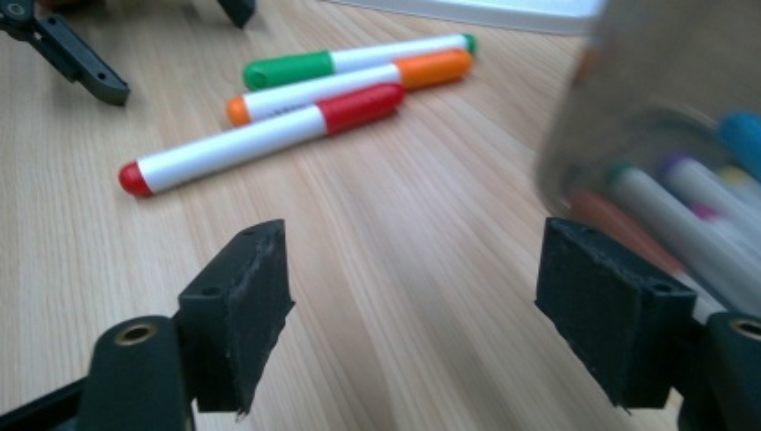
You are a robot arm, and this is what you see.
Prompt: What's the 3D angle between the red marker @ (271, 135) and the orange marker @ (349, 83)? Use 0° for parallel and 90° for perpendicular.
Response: 5°

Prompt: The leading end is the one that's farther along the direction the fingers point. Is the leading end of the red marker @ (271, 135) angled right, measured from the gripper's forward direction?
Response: Yes

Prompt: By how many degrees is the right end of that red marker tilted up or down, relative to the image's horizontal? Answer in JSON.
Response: {"direction": "up", "degrees": 17}

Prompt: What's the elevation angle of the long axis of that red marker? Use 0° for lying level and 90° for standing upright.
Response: 0°

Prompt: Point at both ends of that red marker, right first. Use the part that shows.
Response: (404, 93) and (120, 182)

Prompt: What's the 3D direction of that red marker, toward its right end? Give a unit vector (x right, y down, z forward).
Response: (0.88, -0.36, 0.30)

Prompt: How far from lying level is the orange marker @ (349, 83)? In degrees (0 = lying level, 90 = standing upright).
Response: 1°

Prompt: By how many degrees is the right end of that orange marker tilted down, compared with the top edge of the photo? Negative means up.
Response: -12

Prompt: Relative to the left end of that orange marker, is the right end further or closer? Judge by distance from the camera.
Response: Further

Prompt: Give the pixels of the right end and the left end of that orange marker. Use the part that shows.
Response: (471, 59) and (226, 109)

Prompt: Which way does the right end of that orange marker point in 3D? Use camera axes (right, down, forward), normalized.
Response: (0.92, -0.28, 0.27)

